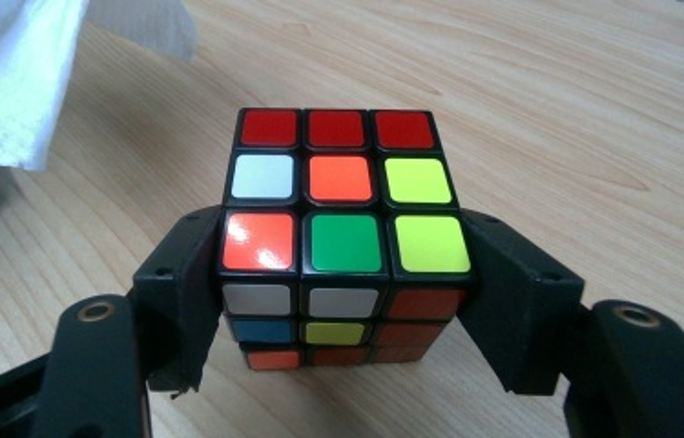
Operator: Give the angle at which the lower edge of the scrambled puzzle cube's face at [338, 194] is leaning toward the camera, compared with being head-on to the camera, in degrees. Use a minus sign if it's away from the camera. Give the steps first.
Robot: Normal (right, down, forward): (0.10, -0.58, -0.81)
Result: 39
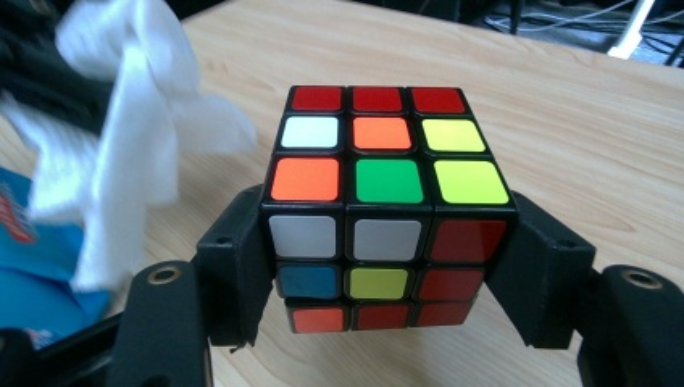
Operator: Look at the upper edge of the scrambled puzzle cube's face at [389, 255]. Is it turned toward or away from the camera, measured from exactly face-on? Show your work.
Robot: Normal (right, down, forward): (0.01, 0.62, -0.79)
Result: Toward the camera.
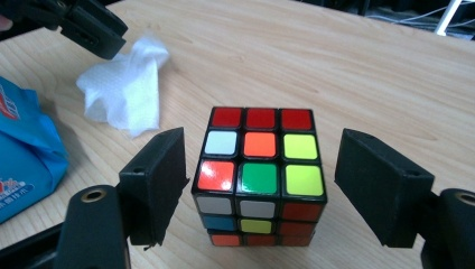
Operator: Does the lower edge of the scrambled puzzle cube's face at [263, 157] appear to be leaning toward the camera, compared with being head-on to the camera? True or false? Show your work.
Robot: Normal (right, down, forward): (-0.05, -0.65, -0.76)
Result: True.
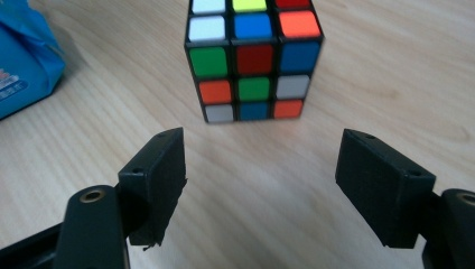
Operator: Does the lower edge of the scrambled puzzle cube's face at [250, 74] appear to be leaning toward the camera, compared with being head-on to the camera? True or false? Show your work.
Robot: Normal (right, down, forward): (0.04, 0.86, -0.51)
Result: False.
